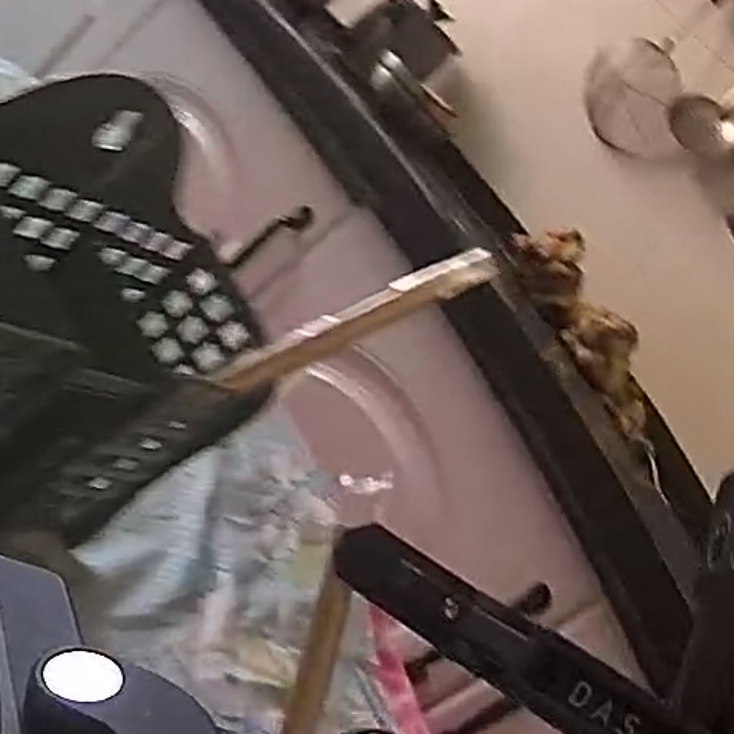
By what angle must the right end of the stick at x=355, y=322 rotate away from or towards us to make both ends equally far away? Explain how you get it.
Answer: Ends: right x=494, y=252; left x=213, y=388
Axis, left to right (right, down, forward): (0.91, -0.41, 0.05)
Result: Turn it towards us by 3°.
